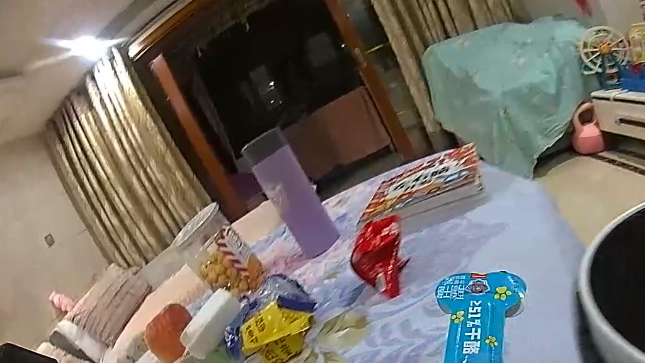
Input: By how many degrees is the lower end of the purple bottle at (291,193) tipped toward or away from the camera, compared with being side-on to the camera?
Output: 6 degrees away
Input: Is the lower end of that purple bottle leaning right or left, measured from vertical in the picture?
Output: right
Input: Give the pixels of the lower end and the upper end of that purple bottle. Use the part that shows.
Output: (324,251) and (260,135)
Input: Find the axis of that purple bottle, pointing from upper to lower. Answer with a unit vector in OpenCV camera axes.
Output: [0.48, 0.87, 0.12]
